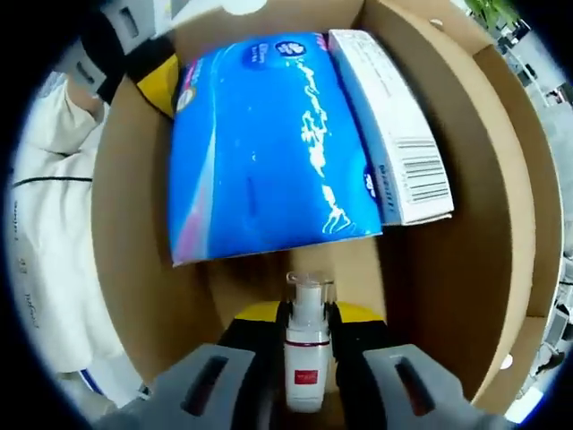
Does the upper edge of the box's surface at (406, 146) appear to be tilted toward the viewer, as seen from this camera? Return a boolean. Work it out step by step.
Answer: Normal (right, down, forward): x=-0.15, y=-0.08, z=-0.99
Result: false
